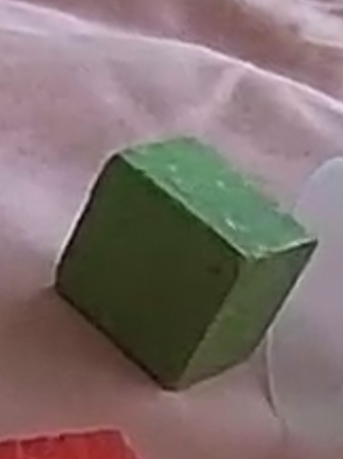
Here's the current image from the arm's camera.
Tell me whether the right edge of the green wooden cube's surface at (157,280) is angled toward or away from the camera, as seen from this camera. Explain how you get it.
Normal (right, down, forward): [-0.47, 0.07, -0.88]
Result: toward

